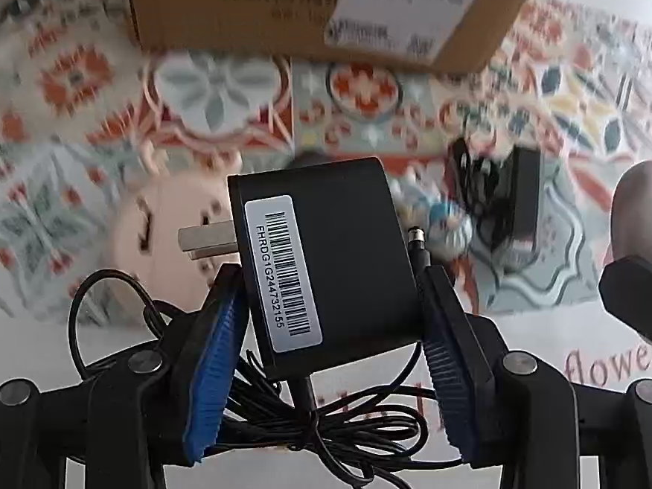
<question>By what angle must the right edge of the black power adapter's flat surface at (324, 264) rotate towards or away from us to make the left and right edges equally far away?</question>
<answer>Turn it towards us by 8 degrees.</answer>
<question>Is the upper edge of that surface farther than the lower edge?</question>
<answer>Yes.</answer>
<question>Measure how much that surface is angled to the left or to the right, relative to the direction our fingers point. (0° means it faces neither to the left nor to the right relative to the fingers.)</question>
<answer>Right by 11 degrees.</answer>
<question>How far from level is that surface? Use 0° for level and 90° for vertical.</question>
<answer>7 degrees.</answer>
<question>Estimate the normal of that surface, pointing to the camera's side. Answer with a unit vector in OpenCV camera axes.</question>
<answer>x=0.15, y=-0.23, z=-0.96</answer>
